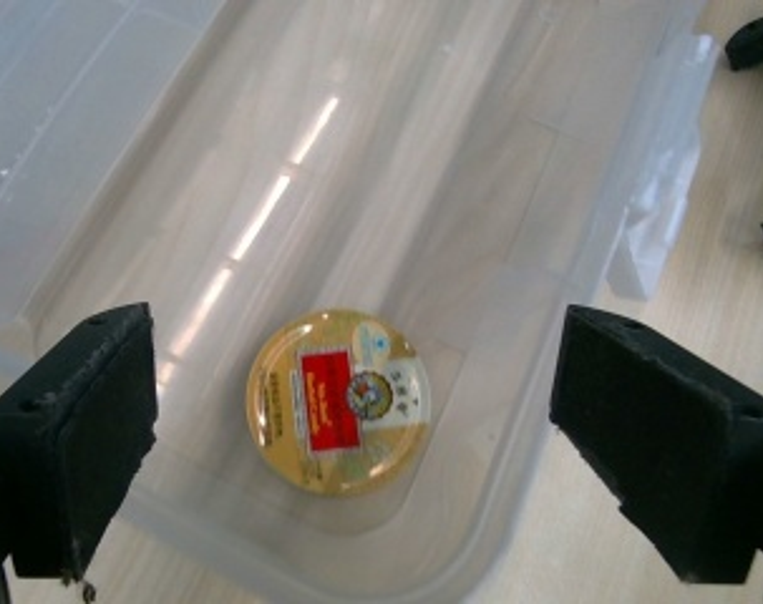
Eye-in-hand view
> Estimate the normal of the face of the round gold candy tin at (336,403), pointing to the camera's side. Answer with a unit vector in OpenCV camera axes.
x=0.12, y=-0.26, z=-0.96
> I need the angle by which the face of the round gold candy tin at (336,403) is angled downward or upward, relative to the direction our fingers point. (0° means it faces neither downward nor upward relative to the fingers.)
33° up
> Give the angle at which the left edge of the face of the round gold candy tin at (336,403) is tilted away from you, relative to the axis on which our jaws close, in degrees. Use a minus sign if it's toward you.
0
